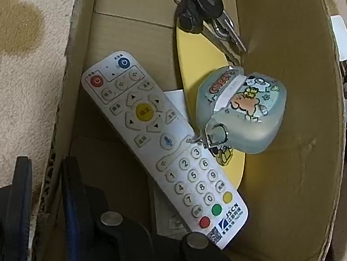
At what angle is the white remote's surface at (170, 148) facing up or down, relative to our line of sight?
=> up by 11 deg
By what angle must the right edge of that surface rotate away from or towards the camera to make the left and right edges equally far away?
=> turn it towards the camera by 22 deg
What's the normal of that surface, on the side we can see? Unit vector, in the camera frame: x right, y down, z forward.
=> [0.37, -0.24, -0.90]
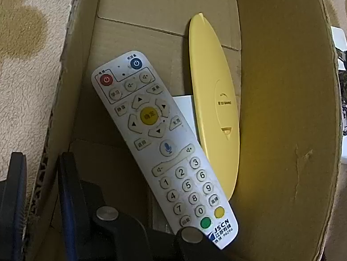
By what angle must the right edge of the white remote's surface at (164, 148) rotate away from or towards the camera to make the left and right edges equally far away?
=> turn it towards the camera by 19 deg
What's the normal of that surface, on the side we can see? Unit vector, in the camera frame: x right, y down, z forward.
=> [0.35, -0.23, -0.91]
